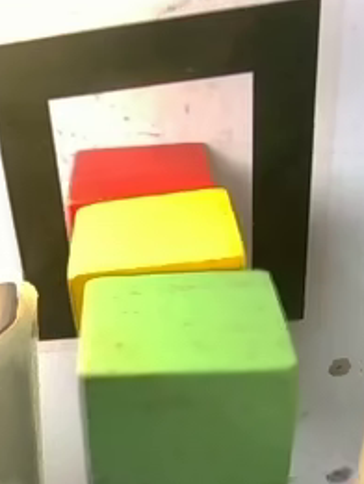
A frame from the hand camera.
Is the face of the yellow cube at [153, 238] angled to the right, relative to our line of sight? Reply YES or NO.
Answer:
NO
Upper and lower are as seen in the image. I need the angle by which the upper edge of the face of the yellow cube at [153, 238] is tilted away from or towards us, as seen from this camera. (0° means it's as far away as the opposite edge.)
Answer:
62° away from us.
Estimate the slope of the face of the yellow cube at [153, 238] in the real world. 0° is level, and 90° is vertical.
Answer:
88°.
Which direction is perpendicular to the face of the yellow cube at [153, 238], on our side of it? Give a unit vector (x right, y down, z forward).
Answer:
(-0.08, -0.87, -0.48)
